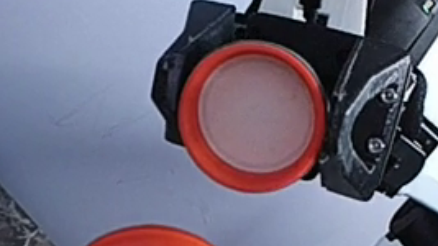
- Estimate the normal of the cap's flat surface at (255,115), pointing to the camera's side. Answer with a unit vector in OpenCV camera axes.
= [-0.13, 0.14, -0.98]
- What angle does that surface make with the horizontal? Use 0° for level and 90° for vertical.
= 80 deg
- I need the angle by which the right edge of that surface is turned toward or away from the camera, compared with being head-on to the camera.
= 4 deg toward the camera
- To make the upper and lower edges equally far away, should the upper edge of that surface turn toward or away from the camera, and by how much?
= Turn it 7 deg away from the camera
